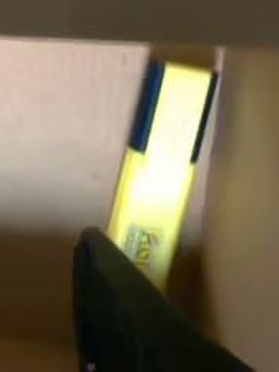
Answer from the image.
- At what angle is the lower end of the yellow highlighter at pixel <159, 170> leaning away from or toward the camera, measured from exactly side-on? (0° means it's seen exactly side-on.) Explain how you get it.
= Ends: lower <132, 279>; upper <184, 65>
Axis, upper to lower (right, down, forward): x=-0.24, y=0.92, z=0.30
Result: 16 degrees away from the camera
